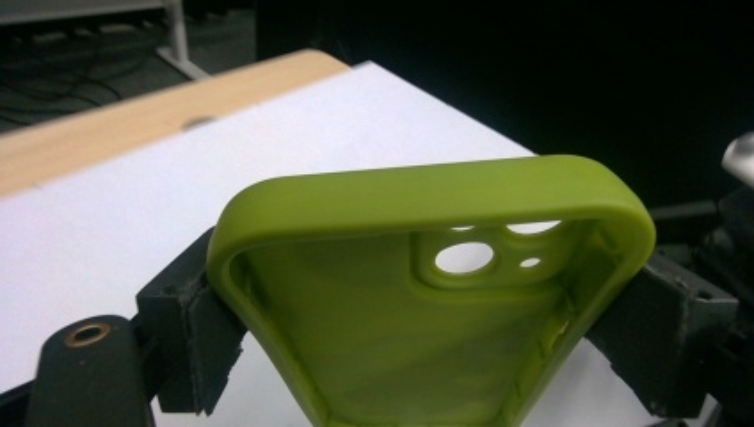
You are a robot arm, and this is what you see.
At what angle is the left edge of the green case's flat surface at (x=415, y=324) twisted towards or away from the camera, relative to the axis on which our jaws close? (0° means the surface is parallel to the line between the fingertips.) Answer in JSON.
{"direction": "towards", "degrees": 4}
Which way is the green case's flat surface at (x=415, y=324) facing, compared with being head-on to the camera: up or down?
Down
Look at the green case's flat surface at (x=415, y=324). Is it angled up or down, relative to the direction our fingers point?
Down
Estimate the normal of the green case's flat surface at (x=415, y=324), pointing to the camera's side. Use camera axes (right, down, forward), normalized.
[0.06, 0.66, -0.75]
